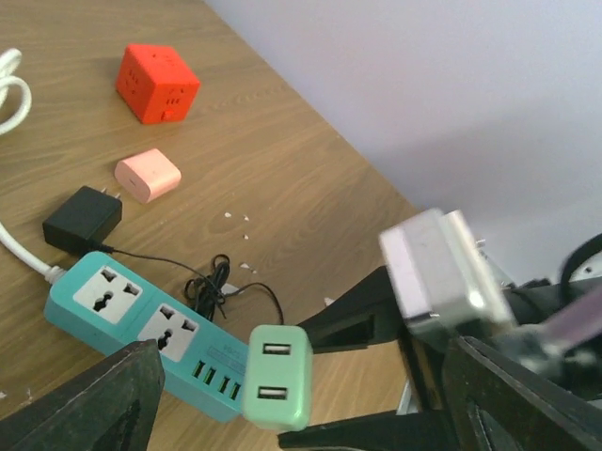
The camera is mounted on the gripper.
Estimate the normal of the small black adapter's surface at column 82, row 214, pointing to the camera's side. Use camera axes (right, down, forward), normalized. (0.38, -0.66, -0.65)
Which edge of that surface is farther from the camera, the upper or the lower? the upper edge
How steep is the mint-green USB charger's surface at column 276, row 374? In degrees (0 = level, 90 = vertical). 36°
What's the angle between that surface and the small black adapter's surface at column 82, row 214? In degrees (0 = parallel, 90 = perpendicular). 27°
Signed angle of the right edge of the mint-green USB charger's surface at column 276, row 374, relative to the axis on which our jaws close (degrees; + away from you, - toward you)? -2
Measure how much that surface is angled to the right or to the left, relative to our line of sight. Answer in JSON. {"direction": "left", "degrees": 6}
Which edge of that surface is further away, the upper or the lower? the upper edge
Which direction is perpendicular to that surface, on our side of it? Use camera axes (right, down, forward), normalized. (-0.04, -0.54, -0.84)
